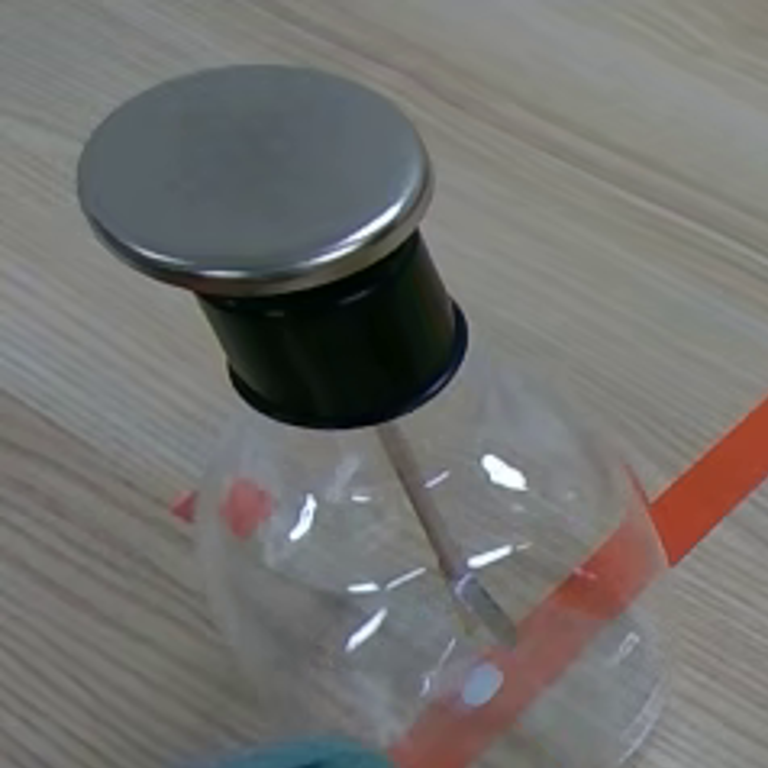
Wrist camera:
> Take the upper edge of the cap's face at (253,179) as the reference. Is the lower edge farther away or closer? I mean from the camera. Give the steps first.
Normal (right, down, forward): (-0.26, -0.69, -0.67)
Result: Closer.
